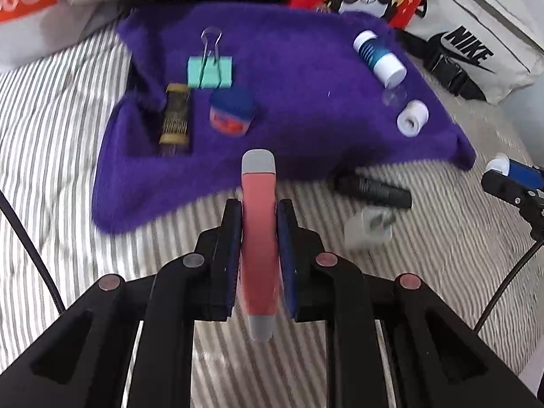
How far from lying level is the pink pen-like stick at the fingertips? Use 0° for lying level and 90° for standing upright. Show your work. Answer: Ends: upper <259, 149>; lower <259, 341>
Axis, lower to upper (right, down, forward): [-0.01, -0.99, 0.14]
Up: [0.23, -0.36, -0.90]
Result: 13°
